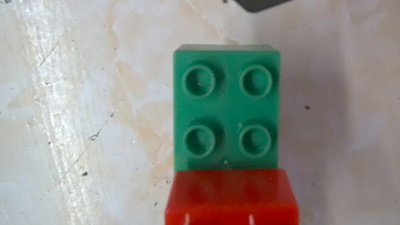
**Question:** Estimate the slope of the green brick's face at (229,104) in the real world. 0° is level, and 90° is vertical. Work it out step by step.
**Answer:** Normal (right, down, forward): x=-0.02, y=0.14, z=-0.99
Up: x=-0.01, y=0.24, z=-0.97
Result: 6 deg

